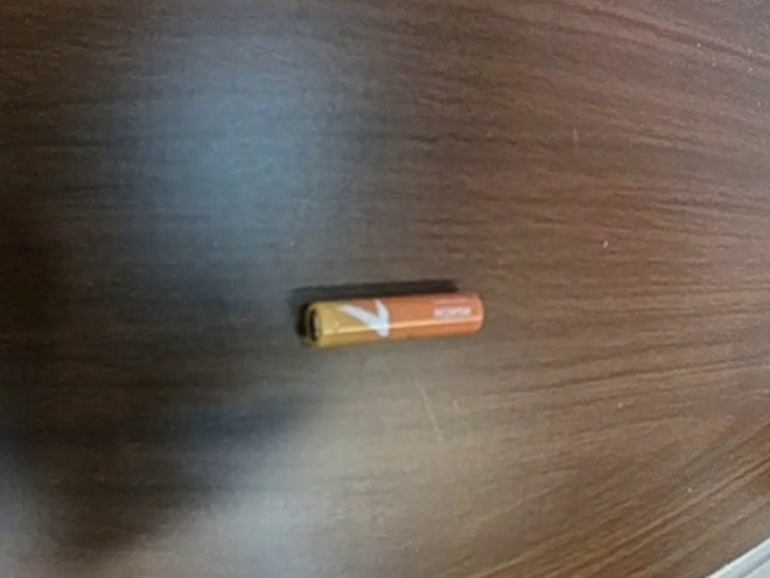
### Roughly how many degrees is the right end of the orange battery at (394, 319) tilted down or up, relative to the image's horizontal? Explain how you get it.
Ends: right (483, 312); left (305, 326)
Result: 4 deg up

